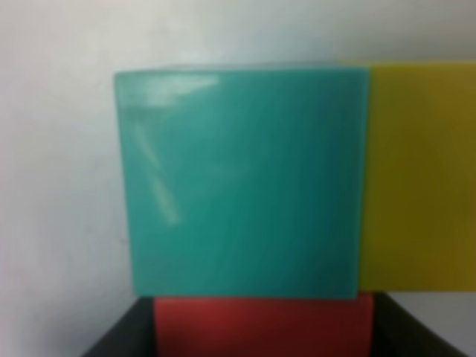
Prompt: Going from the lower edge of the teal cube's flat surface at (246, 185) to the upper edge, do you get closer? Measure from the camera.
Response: yes

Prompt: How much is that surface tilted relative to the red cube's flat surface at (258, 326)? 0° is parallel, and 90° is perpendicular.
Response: 4 degrees

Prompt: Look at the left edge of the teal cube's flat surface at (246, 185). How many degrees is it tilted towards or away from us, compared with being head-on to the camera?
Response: away by 1 degree

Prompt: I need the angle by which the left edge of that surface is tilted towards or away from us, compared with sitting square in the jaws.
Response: away by 2 degrees

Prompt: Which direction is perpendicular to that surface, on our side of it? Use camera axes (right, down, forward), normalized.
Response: x=-0.03, y=0.28, z=-0.96

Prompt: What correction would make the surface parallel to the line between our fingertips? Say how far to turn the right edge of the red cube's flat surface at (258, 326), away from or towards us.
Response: turn it away from us by 3 degrees

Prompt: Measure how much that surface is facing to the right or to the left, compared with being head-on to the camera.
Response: left by 1 degree

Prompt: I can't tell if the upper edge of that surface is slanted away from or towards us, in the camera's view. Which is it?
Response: towards

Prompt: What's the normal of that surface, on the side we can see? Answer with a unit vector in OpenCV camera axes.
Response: x=-0.05, y=0.22, z=-0.97

